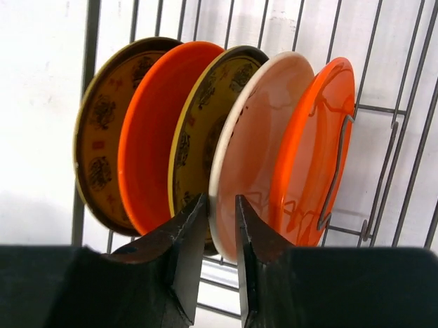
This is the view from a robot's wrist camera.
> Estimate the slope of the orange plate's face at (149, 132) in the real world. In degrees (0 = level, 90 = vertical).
73 degrees
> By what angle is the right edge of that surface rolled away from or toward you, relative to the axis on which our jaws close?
59 degrees away from me
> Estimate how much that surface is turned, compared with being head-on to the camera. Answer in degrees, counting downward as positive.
10
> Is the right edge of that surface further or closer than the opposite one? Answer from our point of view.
Further
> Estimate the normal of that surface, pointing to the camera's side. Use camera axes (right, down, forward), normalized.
x=0.83, y=0.20, z=-0.51
